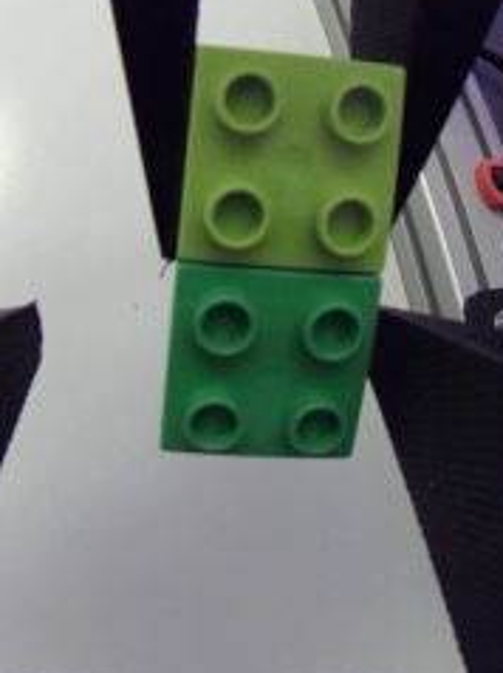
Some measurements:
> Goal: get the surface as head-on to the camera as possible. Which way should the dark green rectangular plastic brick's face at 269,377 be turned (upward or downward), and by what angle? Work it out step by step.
Normal (right, down, forward): (0.13, 0.28, -0.95)
Result: turn it 20° up
